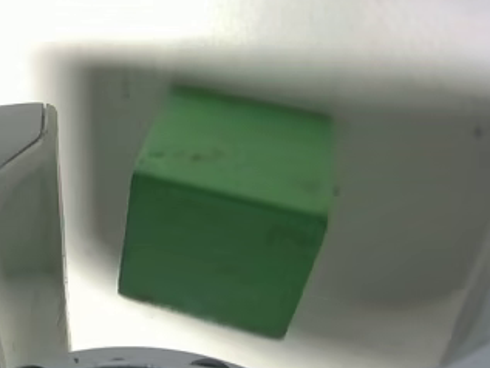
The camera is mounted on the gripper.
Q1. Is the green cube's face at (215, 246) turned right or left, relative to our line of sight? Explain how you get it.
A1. Normal (right, down, forward): x=-0.09, y=0.52, z=-0.85
Result: Left.

